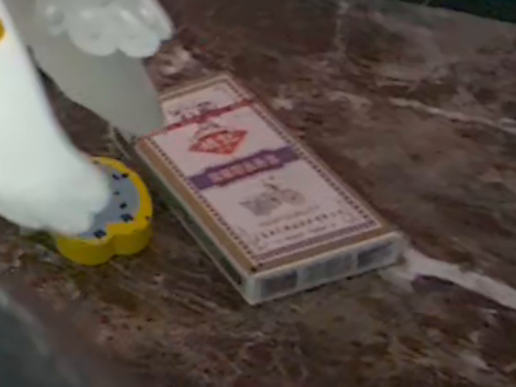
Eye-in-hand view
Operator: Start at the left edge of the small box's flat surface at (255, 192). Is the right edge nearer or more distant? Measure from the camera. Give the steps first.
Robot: Normal (right, down, forward): (0.12, -0.60, -0.79)
Result: more distant
